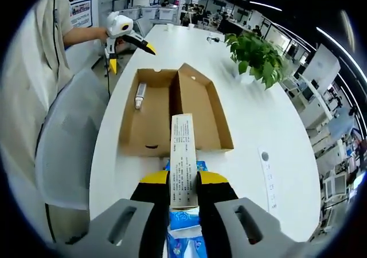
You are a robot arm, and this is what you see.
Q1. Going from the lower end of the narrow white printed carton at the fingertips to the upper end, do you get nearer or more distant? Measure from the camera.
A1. more distant

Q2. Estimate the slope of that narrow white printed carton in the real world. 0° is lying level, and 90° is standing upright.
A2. 7 degrees

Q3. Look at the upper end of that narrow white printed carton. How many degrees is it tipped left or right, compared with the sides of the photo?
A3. left by 1 degree

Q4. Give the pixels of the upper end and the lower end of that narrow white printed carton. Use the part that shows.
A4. (182, 113) and (183, 209)

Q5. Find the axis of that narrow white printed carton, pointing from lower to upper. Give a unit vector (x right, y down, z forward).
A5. x=-0.02, y=-0.80, z=0.60

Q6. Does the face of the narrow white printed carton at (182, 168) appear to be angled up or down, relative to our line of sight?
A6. up

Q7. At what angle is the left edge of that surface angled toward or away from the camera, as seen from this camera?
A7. away by 3 degrees

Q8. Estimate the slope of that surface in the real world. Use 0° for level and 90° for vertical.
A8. 14 degrees

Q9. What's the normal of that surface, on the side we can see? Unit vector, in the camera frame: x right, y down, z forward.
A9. x=-0.04, y=-0.60, z=-0.80

